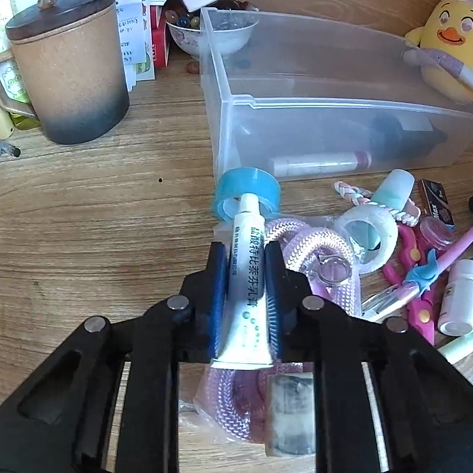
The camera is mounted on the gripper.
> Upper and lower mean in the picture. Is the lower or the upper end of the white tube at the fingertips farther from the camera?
upper
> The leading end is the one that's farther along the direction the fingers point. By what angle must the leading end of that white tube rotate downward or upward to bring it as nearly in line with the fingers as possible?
turn it 27 degrees down
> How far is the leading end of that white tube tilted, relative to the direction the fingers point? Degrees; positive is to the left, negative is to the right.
-2
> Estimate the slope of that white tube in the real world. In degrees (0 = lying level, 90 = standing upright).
9 degrees
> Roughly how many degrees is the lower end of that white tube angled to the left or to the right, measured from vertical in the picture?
2 degrees left
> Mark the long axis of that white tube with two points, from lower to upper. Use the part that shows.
(242,369) and (249,193)
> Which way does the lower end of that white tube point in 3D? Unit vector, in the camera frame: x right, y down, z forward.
x=-0.06, y=0.80, z=-0.60
